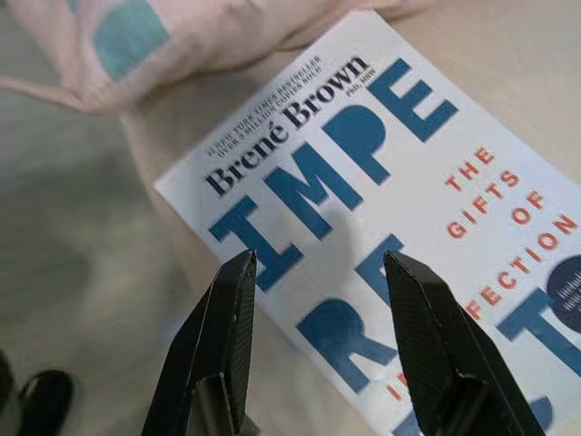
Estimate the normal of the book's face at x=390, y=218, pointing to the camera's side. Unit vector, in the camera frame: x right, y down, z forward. x=-0.12, y=-0.23, z=-0.97
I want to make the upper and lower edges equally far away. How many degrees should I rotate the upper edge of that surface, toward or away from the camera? Turn it 13° toward the camera
